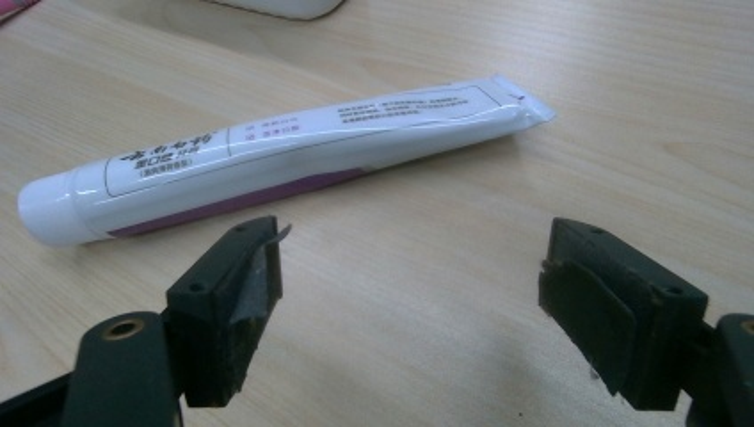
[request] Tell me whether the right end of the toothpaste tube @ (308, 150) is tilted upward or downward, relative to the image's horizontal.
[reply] upward
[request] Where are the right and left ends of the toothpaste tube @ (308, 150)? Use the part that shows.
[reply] (551, 94) and (20, 217)
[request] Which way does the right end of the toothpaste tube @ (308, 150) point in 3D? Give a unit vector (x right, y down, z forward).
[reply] [0.96, -0.24, 0.11]
